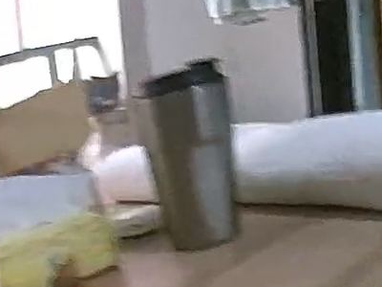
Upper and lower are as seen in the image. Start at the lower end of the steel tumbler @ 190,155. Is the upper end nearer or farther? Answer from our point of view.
Nearer.
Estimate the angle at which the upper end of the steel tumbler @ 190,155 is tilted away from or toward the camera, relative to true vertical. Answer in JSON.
{"direction": "toward", "degrees": 1}
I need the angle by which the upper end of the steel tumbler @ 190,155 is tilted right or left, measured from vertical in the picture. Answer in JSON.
{"direction": "left", "degrees": 6}
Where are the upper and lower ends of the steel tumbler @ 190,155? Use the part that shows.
182,61 and 202,250
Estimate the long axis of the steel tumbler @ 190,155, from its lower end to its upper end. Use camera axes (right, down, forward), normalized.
(-0.12, -0.98, -0.16)
